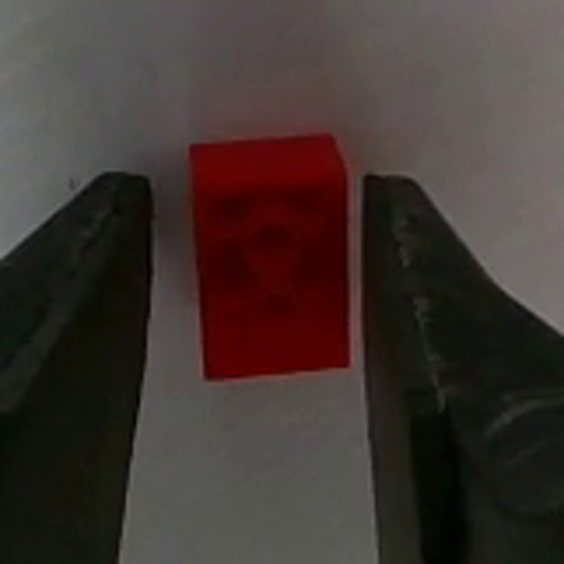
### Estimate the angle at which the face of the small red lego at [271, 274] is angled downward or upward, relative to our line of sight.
Down by 29°

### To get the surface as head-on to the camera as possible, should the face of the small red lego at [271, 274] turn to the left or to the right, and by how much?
Turn it left by 7°

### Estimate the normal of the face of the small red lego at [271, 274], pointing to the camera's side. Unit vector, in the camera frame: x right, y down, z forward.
x=0.11, y=0.49, z=-0.87

